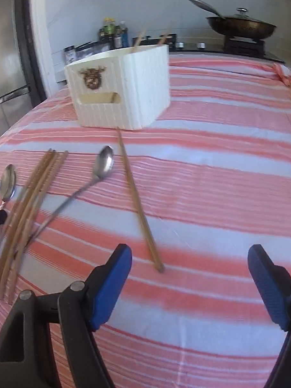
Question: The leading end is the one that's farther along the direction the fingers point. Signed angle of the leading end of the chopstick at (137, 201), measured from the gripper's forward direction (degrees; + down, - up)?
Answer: -33

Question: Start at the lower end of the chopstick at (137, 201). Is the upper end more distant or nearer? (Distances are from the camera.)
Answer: More distant.

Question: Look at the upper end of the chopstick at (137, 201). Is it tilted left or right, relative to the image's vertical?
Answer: Left.

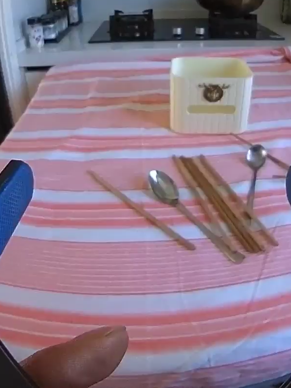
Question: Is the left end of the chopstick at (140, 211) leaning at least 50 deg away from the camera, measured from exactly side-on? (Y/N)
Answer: N

